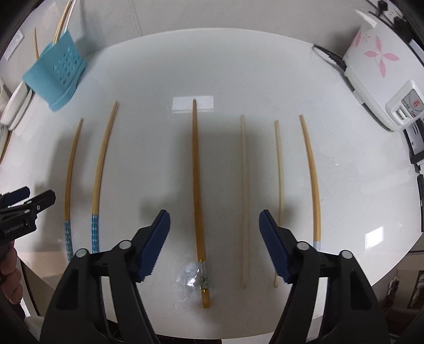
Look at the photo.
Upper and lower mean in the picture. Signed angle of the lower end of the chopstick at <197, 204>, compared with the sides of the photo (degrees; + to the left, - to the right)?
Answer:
-3
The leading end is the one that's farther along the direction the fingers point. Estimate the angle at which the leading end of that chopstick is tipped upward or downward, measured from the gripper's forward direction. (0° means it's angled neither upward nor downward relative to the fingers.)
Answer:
58° upward
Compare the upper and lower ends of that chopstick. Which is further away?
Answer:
the upper end
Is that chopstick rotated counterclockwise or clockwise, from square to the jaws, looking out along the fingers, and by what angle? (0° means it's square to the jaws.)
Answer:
5° counterclockwise
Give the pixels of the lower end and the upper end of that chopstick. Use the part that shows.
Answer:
<207, 308> and <194, 99>
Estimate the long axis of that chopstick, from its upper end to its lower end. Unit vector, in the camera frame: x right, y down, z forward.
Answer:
[0.07, 0.95, -0.29]
